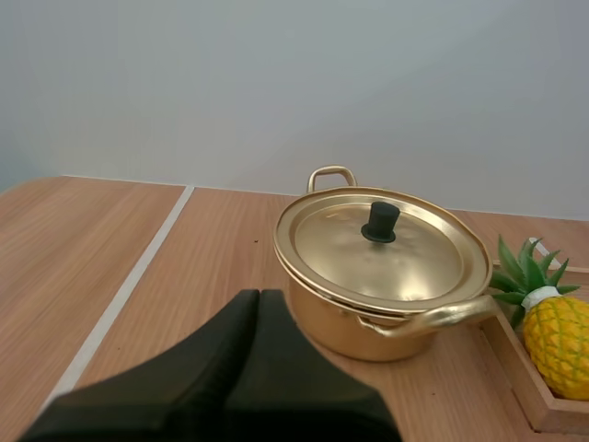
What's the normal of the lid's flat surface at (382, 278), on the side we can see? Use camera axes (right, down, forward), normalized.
(0.05, -0.85, -0.52)
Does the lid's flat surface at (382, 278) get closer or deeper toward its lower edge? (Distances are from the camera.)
Closer.
